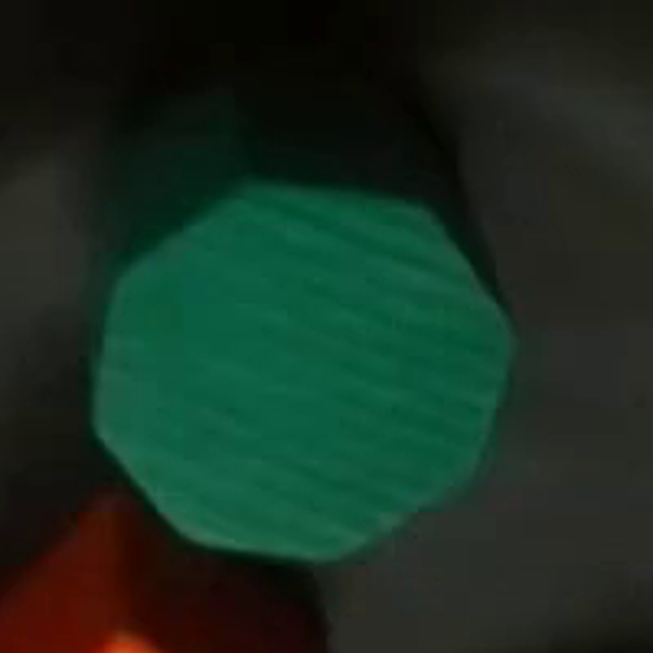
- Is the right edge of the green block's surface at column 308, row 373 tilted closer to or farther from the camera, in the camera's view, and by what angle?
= 4° farther.
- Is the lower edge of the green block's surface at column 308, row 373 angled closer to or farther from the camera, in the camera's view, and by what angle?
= 26° farther.
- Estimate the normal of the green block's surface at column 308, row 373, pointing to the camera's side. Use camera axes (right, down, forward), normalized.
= (0.06, 0.41, -0.91)
